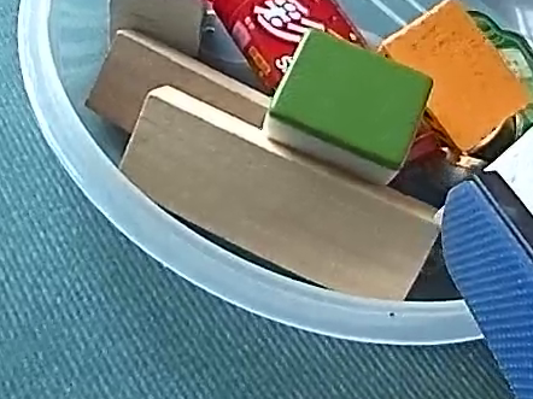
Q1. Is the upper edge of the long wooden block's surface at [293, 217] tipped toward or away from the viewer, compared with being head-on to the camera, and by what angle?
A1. 17 degrees toward the viewer

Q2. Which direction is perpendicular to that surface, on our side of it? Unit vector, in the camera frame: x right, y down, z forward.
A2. (-0.21, 0.27, -0.94)

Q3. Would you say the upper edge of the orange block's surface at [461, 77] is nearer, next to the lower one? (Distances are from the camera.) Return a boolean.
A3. false

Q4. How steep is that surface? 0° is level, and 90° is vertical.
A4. 28 degrees

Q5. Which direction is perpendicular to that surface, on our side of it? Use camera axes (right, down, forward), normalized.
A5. (-0.03, -0.17, -0.98)

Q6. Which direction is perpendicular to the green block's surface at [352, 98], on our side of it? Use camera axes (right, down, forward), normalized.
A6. (0.07, -0.20, -0.98)

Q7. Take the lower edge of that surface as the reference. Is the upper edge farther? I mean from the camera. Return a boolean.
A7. true

